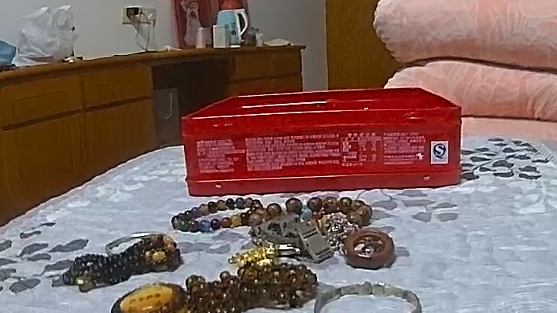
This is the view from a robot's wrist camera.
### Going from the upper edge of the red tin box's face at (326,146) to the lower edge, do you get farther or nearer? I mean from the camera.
Farther.

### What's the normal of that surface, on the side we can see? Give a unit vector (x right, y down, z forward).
(-0.12, 0.19, -0.97)

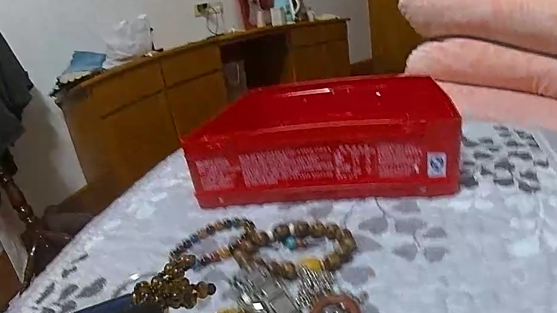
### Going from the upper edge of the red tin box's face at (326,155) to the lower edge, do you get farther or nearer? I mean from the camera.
Farther.

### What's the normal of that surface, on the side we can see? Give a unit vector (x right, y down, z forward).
(-0.25, 0.36, -0.90)

